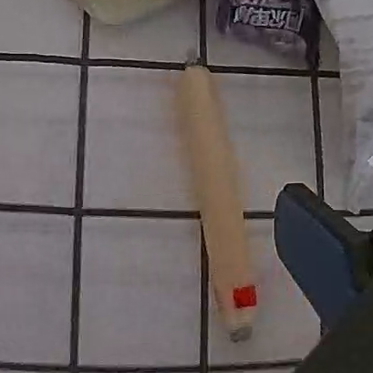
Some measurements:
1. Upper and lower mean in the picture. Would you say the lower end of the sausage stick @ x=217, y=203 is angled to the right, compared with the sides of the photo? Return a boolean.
true
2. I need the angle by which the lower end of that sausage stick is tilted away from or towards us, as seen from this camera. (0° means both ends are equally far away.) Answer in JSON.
{"direction": "towards", "degrees": 6}
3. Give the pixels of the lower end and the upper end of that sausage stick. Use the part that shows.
x=243, y=341 and x=189, y=64
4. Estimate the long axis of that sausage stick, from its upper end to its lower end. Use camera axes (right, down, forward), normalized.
x=0.18, y=0.97, z=-0.14
